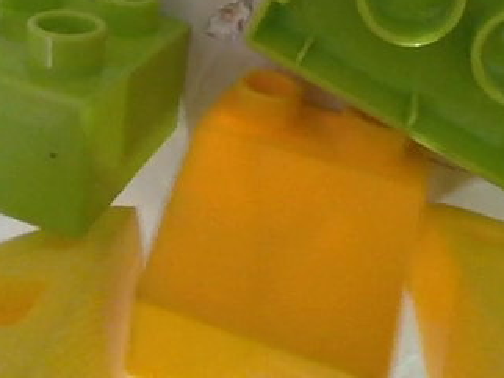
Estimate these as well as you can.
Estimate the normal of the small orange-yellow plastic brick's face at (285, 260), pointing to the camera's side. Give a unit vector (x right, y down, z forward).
[-0.10, -0.17, -0.98]
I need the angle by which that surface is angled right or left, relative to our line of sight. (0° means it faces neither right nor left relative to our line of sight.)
3 degrees left
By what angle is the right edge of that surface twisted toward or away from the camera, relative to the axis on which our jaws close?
4 degrees toward the camera
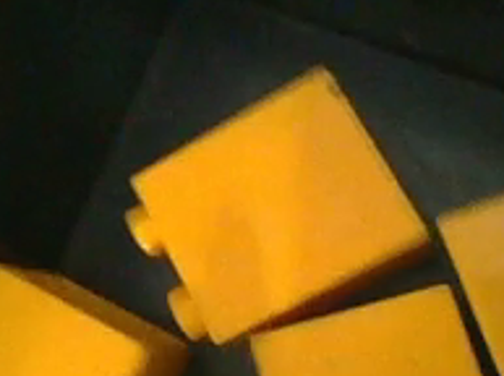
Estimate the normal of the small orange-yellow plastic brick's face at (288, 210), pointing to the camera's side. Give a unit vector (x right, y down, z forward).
[-0.20, -0.13, -0.97]
